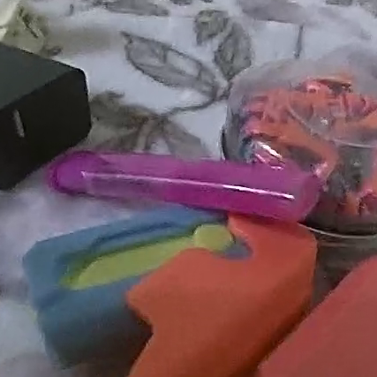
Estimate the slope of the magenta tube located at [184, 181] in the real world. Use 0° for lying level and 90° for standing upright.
19 degrees
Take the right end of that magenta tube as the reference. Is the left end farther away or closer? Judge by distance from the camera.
farther away
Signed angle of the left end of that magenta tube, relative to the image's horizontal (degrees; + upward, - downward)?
7
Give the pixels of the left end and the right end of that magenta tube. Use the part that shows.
[48, 170] and [319, 202]
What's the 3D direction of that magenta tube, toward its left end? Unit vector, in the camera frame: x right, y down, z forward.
[-0.88, -0.11, 0.46]
